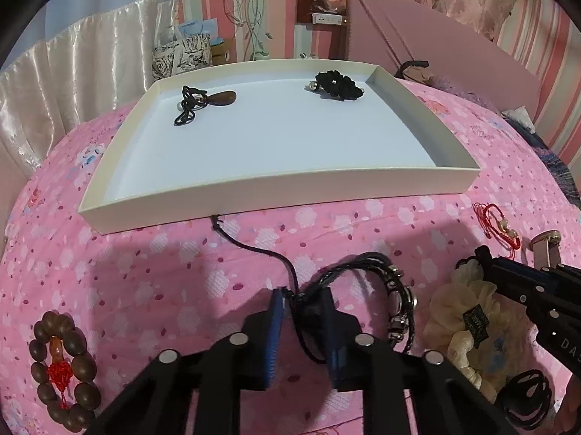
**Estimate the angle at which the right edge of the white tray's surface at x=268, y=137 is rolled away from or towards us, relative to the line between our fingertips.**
away from us by 2 degrees

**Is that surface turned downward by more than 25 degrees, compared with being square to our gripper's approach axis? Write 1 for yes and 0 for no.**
0

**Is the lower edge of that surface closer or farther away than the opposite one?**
closer

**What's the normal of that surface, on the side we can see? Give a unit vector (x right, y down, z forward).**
[0.02, -0.57, -0.82]

